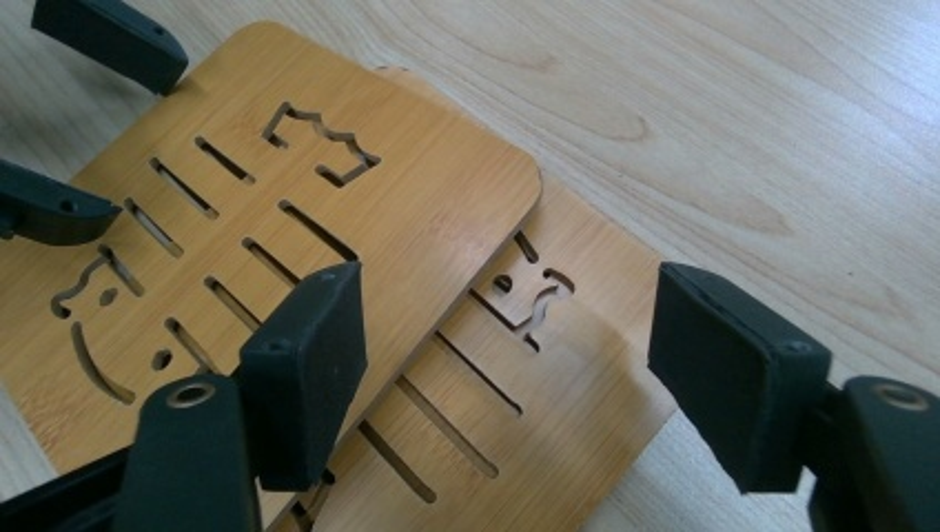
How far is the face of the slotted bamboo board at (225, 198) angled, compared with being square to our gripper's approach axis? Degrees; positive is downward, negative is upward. -39
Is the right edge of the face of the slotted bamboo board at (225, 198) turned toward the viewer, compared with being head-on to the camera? Yes.
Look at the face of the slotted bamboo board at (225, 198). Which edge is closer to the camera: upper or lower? Lower.
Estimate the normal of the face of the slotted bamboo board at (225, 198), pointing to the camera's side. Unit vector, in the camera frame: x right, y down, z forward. x=-0.12, y=-0.35, z=-0.93
